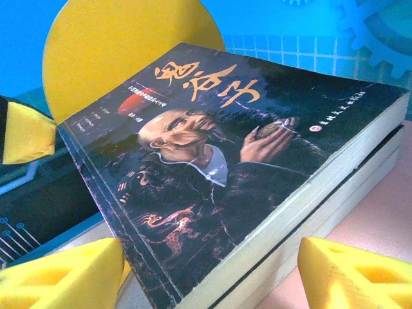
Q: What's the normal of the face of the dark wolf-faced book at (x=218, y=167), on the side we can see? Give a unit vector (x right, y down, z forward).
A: (-0.31, -0.70, -0.64)
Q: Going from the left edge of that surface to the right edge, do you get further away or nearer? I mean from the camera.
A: nearer
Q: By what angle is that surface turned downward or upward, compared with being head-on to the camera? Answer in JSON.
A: {"direction": "up", "degrees": 44}
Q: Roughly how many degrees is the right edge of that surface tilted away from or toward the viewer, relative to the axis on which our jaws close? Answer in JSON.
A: {"direction": "toward", "degrees": 17}
